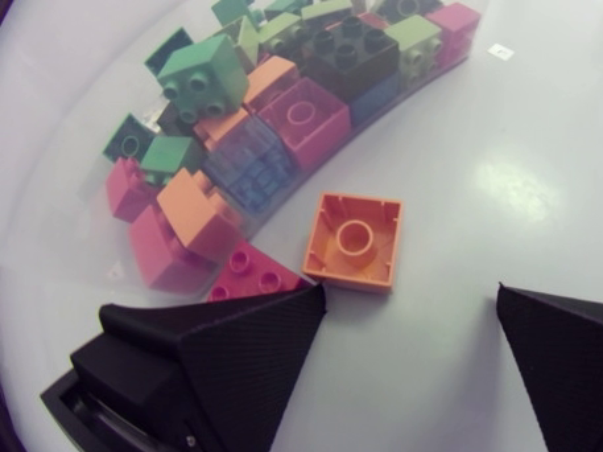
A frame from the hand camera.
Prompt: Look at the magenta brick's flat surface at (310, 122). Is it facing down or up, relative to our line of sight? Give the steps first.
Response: Normal (right, down, forward): [0.64, 0.66, -0.40]
Result: Down.

